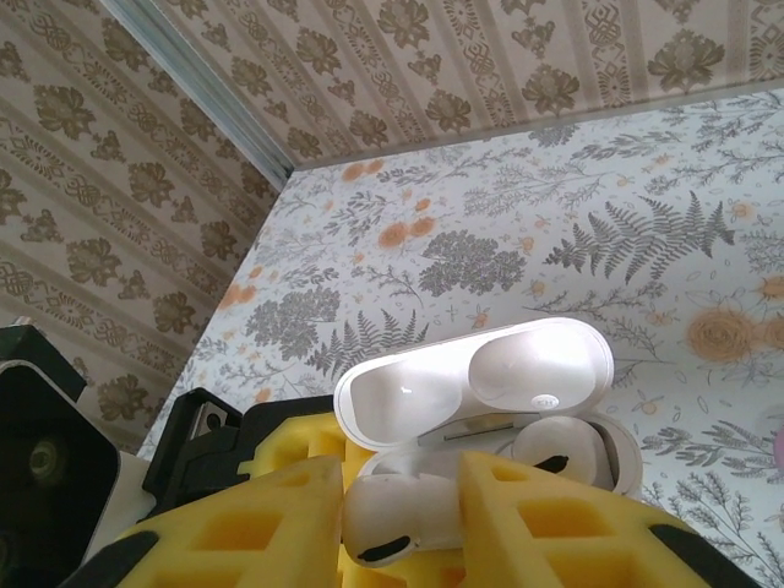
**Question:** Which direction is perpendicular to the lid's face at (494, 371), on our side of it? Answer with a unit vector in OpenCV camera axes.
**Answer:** [-0.22, 0.15, -0.96]

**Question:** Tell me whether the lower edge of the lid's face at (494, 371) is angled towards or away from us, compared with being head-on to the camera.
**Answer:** Away

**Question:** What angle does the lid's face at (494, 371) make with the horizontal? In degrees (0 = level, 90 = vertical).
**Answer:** 46 deg

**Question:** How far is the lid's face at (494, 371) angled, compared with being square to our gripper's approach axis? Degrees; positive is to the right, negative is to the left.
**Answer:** -13

